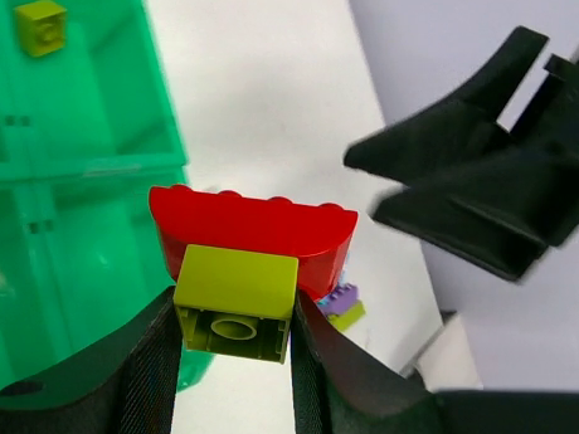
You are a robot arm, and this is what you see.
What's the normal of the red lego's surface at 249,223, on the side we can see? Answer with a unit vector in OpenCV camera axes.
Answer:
[0.06, -0.55, -0.84]
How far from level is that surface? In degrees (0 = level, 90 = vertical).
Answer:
48 deg.
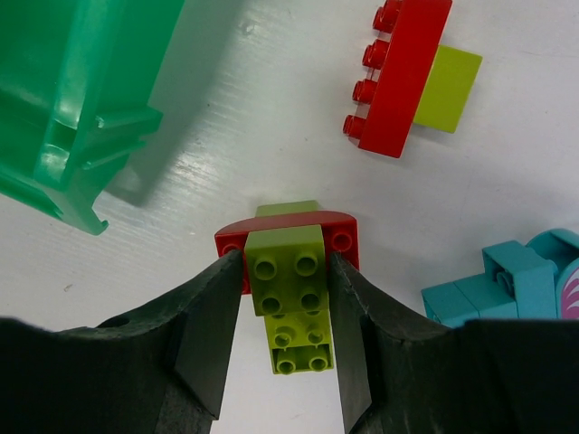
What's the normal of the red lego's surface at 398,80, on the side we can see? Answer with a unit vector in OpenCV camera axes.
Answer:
[-0.02, 0.32, -0.95]
